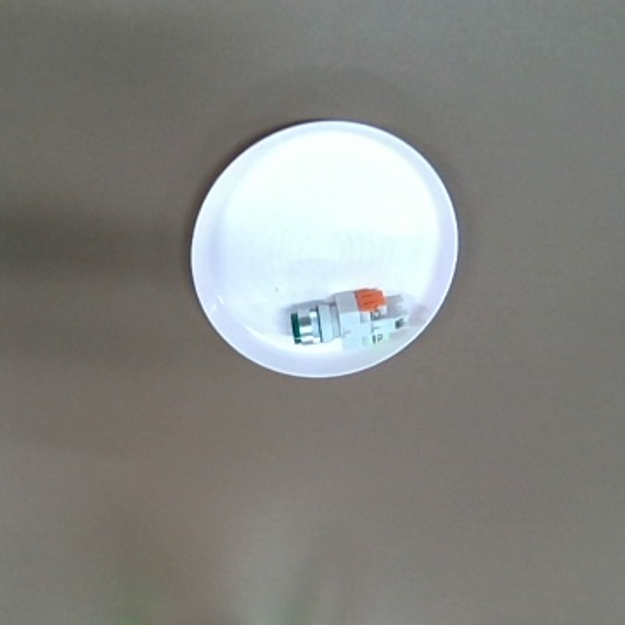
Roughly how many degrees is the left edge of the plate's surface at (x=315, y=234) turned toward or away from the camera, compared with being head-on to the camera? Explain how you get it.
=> Normal (right, down, forward): [0.08, 0.41, -0.91]
Result: Toward by 5°.
